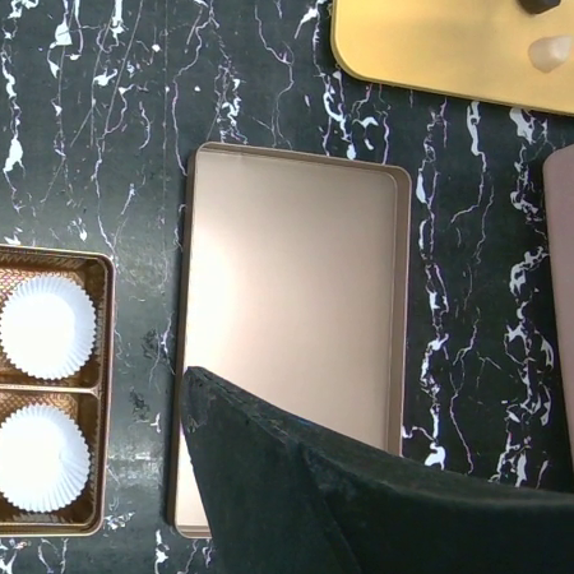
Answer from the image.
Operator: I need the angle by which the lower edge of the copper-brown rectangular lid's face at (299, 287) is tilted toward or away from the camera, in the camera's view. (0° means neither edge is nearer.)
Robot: 5 degrees toward
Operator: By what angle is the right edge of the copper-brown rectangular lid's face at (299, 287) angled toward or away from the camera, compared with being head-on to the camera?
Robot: 35 degrees away
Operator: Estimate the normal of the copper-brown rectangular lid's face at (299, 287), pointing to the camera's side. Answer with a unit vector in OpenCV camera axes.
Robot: [0.56, -0.07, -0.83]
